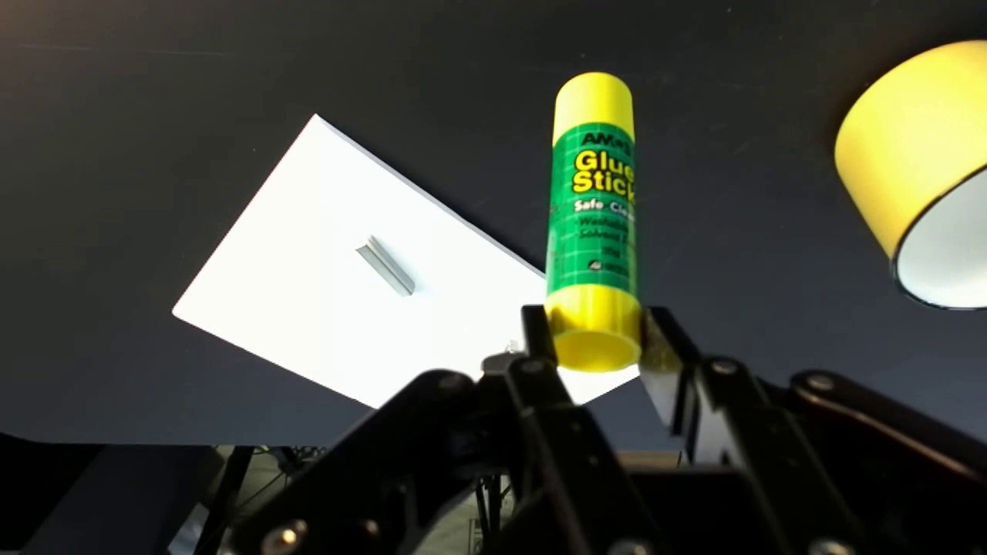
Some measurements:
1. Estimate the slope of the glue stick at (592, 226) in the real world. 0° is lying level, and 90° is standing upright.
74°
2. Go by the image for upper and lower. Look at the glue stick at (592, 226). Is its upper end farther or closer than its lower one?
Farther
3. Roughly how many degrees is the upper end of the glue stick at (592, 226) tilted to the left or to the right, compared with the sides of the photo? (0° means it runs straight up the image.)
Left by 2°
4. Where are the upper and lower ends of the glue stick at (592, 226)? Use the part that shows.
(587, 73) and (596, 371)
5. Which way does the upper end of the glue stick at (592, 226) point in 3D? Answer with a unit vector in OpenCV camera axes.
[0.06, -0.88, 0.48]
